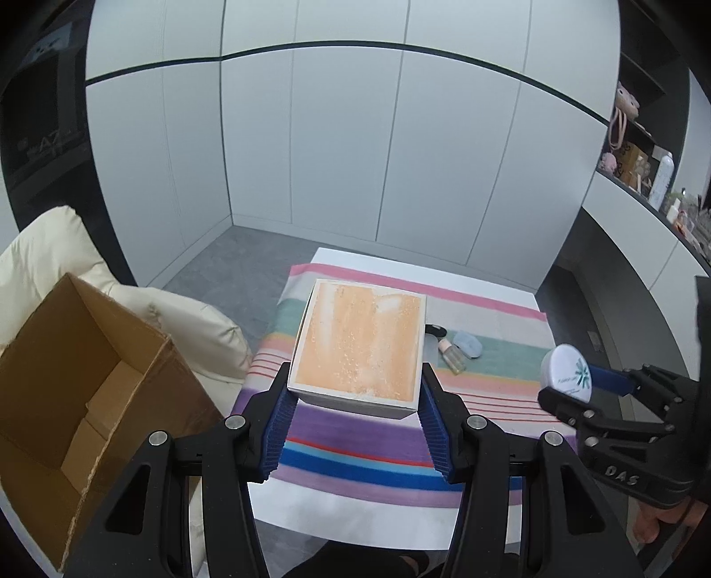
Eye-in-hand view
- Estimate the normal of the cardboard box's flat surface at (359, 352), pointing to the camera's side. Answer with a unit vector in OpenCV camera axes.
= [0.02, -0.46, -0.89]
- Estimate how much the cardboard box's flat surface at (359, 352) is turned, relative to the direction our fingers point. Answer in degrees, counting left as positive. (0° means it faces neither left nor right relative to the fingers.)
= 0
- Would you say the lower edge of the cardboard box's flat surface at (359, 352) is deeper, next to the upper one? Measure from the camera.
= no
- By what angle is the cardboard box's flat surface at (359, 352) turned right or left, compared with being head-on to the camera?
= right by 2°
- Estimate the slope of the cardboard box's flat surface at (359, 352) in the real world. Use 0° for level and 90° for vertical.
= 20°
